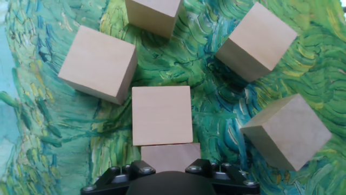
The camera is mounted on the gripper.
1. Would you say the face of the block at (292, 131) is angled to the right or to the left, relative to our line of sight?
to the right
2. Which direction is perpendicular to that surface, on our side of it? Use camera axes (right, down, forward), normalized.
[0.10, -0.17, -0.98]
